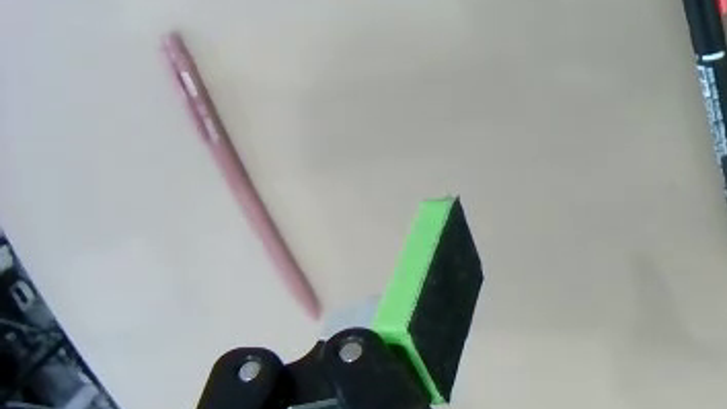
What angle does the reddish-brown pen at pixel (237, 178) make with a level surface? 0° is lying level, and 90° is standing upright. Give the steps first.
Ends: upper (168, 34); lower (318, 316)
Axis, lower to upper (right, down, forward): (-0.42, -0.82, -0.39)
Up: (-0.43, 0.54, -0.73)
Result: 1°
